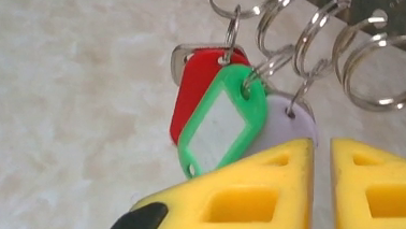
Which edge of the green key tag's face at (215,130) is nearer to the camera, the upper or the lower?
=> Upper.
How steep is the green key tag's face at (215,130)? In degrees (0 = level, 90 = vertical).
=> 86 deg.
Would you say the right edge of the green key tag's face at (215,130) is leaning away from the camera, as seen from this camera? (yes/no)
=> No.
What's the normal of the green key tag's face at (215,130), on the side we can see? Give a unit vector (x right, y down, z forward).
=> [-0.81, 0.19, -0.55]
